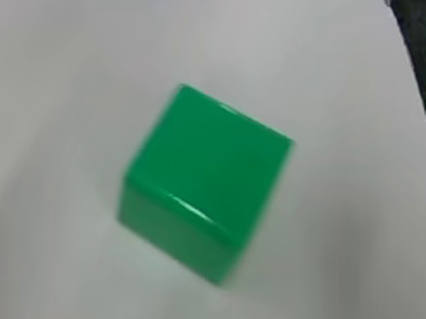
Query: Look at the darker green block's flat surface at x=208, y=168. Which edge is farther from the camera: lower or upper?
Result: The upper edge.
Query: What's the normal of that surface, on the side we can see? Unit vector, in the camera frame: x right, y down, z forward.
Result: (0.09, -0.36, -0.93)
